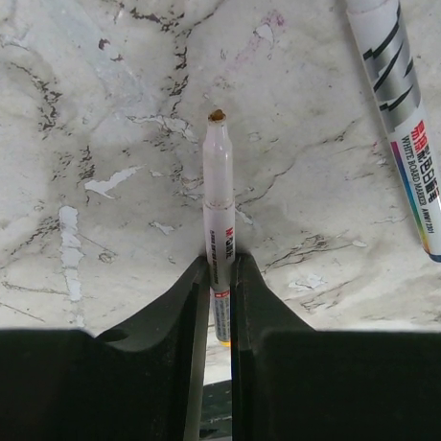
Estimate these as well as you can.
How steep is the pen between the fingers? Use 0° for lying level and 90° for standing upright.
4°
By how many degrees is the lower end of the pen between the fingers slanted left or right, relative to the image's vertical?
1° right
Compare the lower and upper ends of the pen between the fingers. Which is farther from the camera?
lower
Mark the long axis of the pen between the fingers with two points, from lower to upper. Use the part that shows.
x=222, y=345 and x=216, y=109
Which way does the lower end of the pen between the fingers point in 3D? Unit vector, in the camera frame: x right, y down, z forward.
(0.02, 0.71, 0.71)
